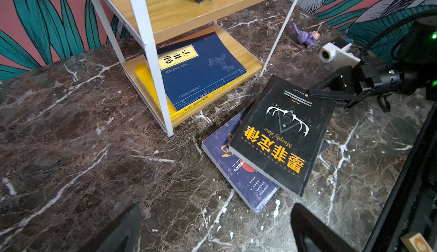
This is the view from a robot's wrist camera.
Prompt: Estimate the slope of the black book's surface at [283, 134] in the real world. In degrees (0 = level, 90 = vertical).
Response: 3°

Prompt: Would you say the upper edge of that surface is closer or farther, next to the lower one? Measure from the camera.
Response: Farther

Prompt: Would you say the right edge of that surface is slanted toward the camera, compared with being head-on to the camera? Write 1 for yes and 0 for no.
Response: 0

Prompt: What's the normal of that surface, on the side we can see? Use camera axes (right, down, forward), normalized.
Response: [0.07, -0.44, -0.89]

